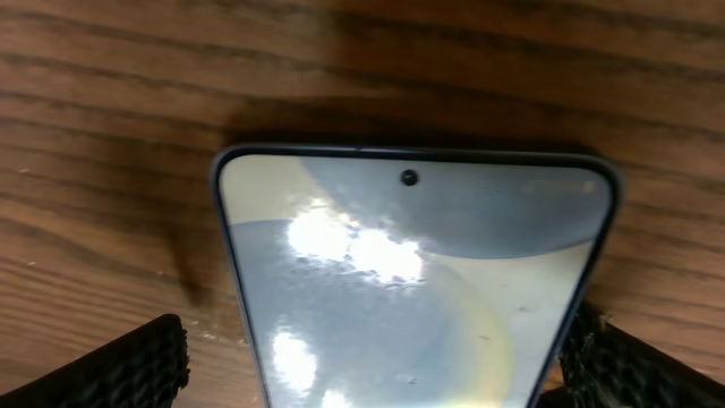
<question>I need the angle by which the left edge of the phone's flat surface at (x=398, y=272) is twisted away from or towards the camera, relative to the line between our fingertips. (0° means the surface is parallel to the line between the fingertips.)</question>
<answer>Away by 4°</answer>
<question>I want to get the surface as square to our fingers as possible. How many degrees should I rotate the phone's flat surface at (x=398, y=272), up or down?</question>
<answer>Turn it up by 5°</answer>
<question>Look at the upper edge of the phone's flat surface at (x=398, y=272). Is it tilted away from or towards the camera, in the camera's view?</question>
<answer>Towards</answer>
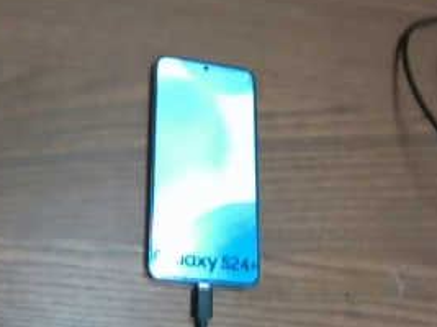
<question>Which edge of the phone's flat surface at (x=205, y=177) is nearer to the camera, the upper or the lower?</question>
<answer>Lower</answer>
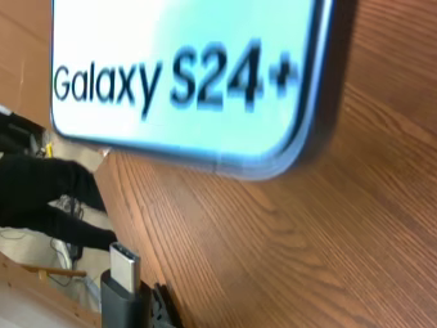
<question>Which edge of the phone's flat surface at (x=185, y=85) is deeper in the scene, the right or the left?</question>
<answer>Left</answer>
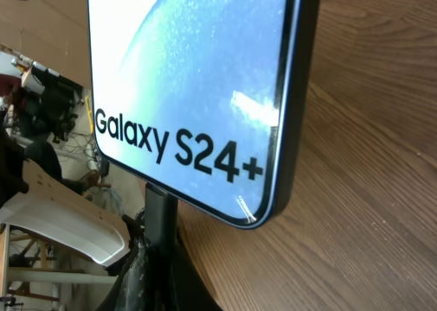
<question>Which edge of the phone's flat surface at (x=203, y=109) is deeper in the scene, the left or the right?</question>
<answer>Left</answer>
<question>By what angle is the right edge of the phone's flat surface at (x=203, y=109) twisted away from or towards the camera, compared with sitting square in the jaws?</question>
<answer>Towards by 43°</answer>
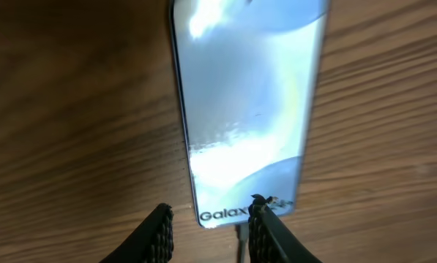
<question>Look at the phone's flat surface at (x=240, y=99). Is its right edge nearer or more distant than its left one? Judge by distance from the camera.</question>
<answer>More distant</answer>
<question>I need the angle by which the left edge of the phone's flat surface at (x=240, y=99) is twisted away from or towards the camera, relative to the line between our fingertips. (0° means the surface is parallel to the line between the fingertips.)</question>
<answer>Towards by 8°</answer>
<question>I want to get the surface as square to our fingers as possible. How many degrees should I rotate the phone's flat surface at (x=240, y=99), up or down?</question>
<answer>Turn it up by 4°</answer>
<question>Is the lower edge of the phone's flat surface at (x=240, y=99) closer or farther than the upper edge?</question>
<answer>Farther</answer>
